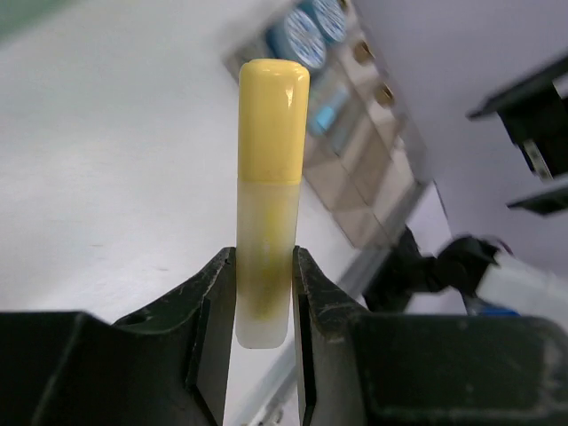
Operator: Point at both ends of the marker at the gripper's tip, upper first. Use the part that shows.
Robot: (273, 59) and (262, 348)
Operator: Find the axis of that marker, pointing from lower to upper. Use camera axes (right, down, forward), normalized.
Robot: (0.05, -0.93, -0.36)
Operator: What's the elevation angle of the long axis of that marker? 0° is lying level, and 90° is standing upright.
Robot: 24 deg
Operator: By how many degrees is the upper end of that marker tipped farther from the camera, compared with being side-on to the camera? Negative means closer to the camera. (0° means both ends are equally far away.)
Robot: -24
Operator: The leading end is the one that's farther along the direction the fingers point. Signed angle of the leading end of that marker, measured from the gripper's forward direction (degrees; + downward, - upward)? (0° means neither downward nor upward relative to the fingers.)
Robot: -61
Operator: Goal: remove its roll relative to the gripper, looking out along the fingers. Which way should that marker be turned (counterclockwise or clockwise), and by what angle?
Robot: turn it CCW by 3 deg
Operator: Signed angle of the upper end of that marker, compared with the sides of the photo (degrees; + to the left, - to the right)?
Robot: -2
